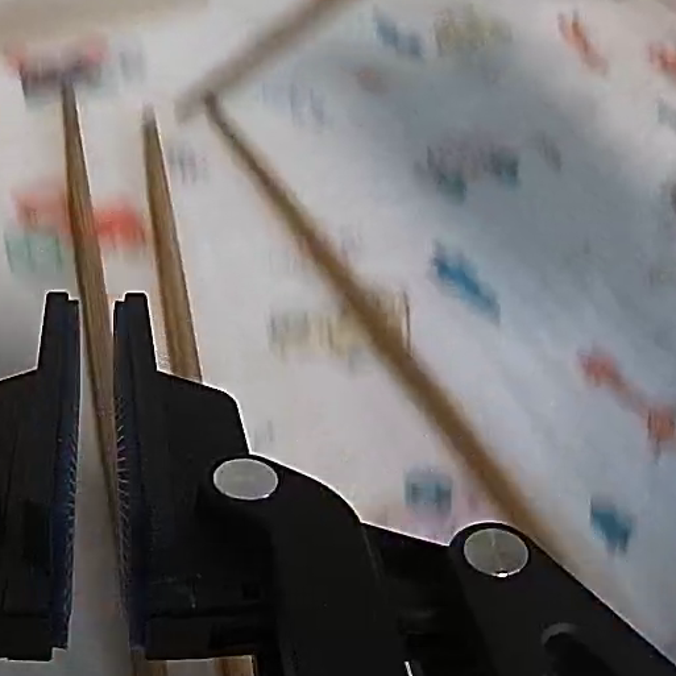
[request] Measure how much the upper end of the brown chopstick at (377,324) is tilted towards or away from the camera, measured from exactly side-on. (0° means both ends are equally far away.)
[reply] away by 19°
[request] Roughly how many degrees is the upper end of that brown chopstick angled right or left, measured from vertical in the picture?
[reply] left by 37°
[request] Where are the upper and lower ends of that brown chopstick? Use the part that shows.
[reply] (203,102) and (541,547)
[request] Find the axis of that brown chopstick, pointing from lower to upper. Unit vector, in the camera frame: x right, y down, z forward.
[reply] [-0.57, -0.77, 0.30]
